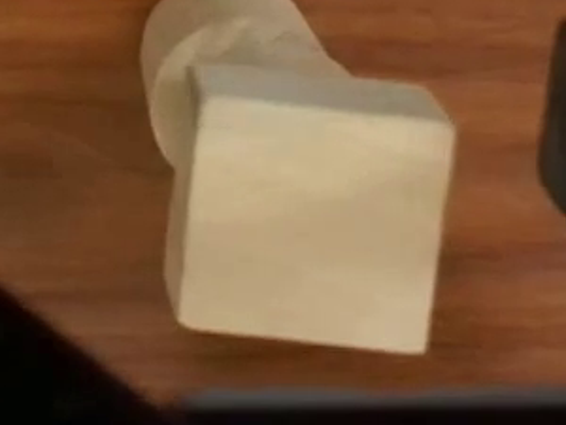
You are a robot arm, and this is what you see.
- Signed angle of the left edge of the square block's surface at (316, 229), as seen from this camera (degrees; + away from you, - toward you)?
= -8
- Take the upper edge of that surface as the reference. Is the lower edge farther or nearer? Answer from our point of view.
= Farther
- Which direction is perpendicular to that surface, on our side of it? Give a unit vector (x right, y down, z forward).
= (0.11, 0.35, -0.93)
